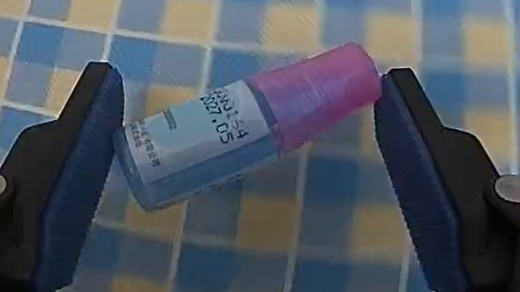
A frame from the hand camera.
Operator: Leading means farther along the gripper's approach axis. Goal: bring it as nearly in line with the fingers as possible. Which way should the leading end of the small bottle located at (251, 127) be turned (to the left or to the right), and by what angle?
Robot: Turn it 62 deg left
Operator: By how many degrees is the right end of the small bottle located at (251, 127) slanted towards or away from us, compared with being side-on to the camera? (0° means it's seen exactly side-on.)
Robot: 17 deg away
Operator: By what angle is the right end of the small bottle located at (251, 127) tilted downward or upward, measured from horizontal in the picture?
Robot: 27 deg up
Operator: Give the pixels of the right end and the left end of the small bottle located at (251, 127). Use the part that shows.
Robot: (374, 61) and (126, 185)
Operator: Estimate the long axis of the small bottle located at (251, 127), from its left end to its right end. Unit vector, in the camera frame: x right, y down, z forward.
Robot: [0.85, -0.45, 0.27]
